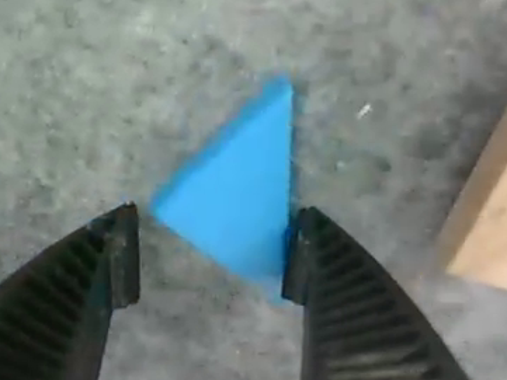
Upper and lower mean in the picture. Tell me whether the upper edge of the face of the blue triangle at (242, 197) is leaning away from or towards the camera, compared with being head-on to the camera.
Towards the camera.
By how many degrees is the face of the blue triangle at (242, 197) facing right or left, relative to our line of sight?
Right by 7 deg.
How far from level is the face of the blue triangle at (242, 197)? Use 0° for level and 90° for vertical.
2 deg.
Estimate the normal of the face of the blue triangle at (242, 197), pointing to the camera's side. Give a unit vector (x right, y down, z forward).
[0.11, 0.55, -0.83]
